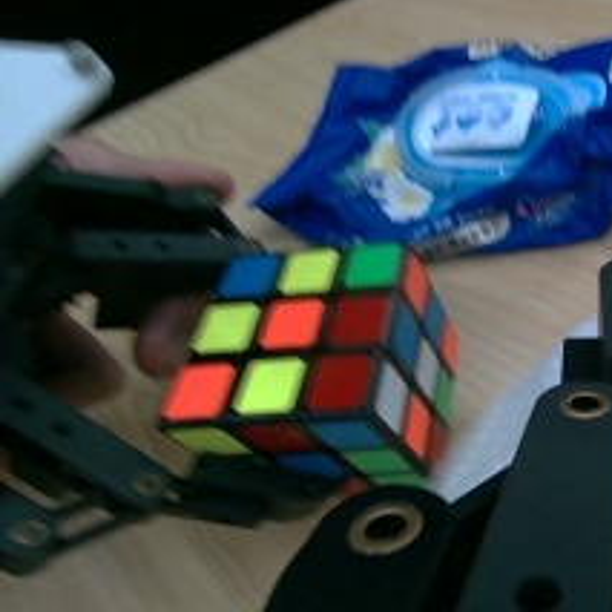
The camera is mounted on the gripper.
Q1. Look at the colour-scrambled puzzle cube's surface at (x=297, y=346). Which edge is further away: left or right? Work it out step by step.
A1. Normal (right, down, forward): [-0.42, -0.58, -0.70]
Result: Left

